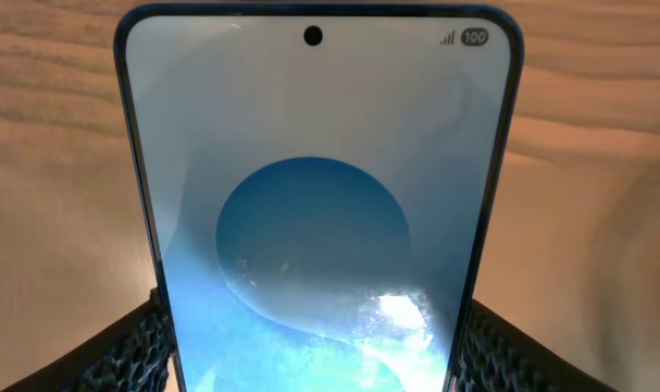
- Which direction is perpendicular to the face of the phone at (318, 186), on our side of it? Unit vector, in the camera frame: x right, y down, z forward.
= x=0.00, y=0.35, z=-0.94
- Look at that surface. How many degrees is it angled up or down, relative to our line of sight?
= 19° down
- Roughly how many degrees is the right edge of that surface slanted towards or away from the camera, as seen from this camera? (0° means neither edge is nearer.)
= 2° towards
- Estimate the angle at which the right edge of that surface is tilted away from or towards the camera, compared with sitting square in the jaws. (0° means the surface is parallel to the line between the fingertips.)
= 2° towards
